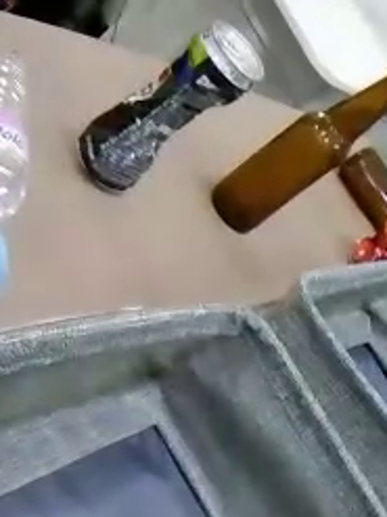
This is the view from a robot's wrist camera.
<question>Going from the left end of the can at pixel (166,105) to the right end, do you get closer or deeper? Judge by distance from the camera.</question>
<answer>Closer</answer>
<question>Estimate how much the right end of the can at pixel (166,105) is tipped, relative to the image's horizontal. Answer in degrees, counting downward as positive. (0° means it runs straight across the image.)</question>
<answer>-38</answer>
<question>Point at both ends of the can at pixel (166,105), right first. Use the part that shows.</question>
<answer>(250,43) and (86,172)</answer>
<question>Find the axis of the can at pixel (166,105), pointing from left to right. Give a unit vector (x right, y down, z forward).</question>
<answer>(0.73, -0.52, -0.45)</answer>
